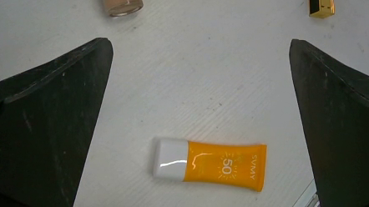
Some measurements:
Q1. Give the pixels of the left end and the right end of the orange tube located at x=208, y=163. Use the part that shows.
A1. x=150, y=157 and x=266, y=169

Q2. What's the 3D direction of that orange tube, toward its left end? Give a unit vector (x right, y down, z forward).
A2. [-0.94, -0.16, -0.30]

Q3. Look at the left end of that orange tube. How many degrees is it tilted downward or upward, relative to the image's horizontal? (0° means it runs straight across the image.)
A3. Up by 6°

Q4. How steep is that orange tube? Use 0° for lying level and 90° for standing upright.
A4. 1°

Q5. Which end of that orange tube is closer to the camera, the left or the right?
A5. Left

